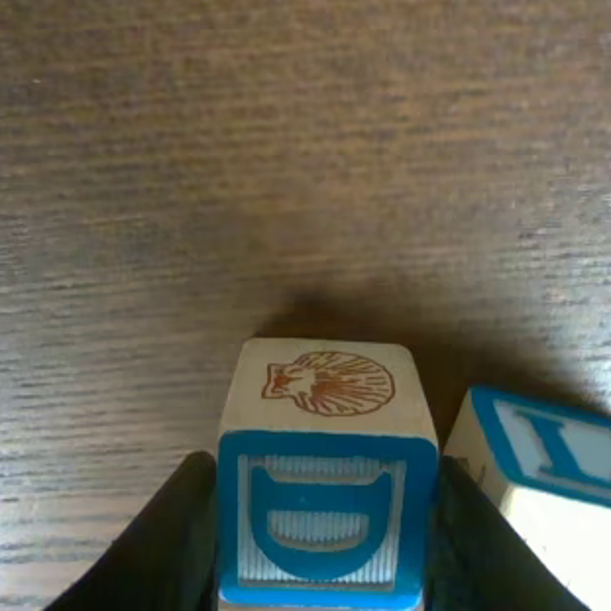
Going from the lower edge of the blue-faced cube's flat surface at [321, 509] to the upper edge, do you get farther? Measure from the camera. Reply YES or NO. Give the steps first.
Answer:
Normal (right, down, forward): [0.01, 0.23, -0.97]
Result: NO
